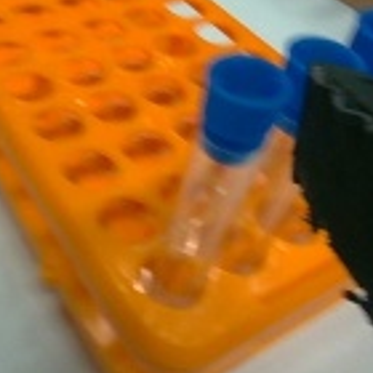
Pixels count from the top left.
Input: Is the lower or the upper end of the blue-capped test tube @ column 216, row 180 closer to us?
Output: Upper
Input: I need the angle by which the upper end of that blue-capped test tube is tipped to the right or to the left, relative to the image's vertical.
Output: Right by 20°
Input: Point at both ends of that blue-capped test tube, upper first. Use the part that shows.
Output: column 261, row 59 and column 170, row 305
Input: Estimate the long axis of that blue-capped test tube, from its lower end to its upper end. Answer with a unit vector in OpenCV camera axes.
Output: (0.19, -0.59, -0.78)
